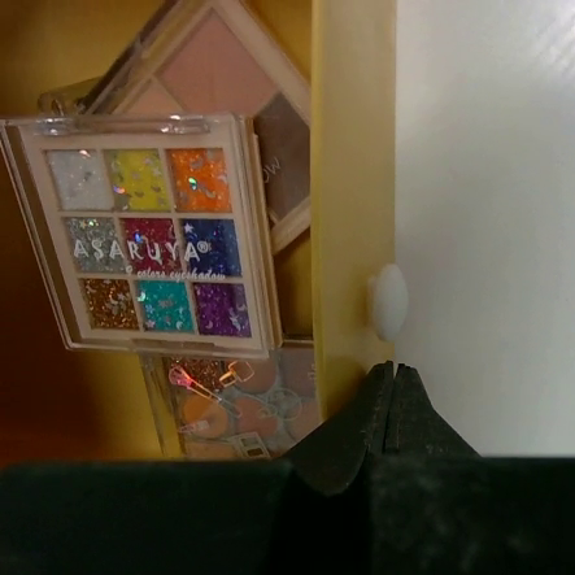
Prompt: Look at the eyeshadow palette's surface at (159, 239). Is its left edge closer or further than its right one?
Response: Further.

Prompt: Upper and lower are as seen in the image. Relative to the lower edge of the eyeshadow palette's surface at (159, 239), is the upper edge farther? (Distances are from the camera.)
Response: No.

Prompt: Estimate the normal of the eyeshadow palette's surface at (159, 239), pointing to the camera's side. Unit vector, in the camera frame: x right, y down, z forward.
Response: x=-0.38, y=0.26, z=-0.89

